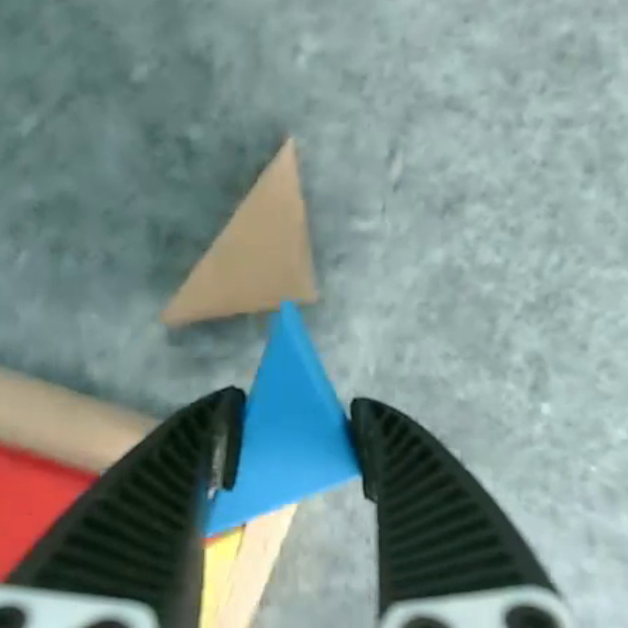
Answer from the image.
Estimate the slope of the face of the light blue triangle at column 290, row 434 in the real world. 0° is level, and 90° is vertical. 11 deg
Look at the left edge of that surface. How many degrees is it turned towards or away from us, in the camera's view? Away from us by 6 deg
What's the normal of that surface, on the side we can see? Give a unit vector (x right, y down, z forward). [-0.06, 0.05, -1.00]
